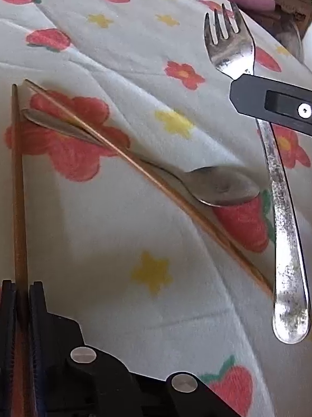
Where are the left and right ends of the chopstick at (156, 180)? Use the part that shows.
(23, 81) and (275, 294)
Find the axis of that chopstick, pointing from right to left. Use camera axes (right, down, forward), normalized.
x=-0.76, y=-0.64, z=0.02
